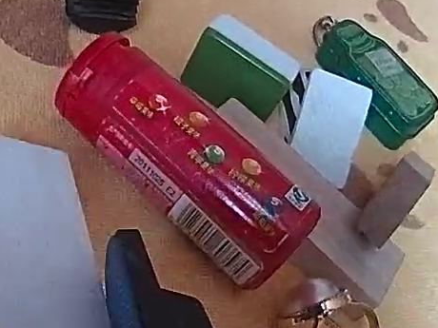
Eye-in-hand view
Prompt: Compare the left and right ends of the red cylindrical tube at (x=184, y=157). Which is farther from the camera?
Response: left

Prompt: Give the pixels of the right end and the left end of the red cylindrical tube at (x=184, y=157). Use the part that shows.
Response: (x=290, y=258) and (x=75, y=57)

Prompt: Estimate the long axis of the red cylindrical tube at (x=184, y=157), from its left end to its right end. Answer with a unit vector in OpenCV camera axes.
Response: (0.73, 0.67, -0.14)

